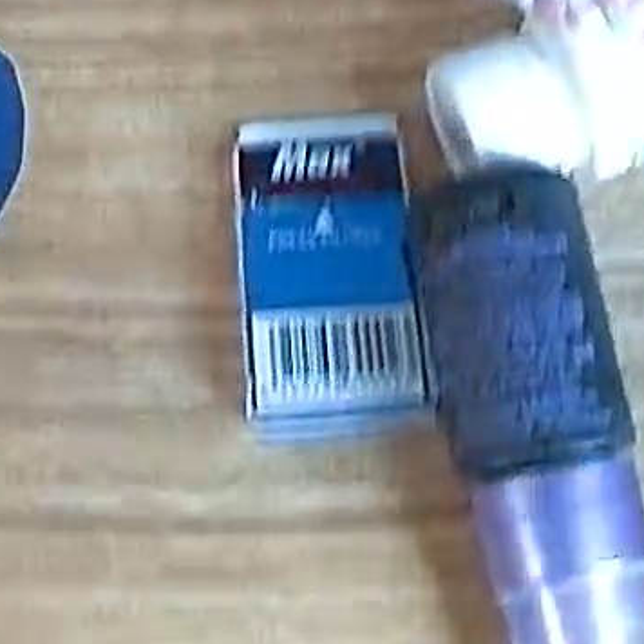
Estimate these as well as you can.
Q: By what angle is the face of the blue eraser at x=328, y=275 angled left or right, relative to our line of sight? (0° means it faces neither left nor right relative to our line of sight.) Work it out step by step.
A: Normal (right, down, forward): x=-0.08, y=-0.27, z=-0.96
Result: 5° left
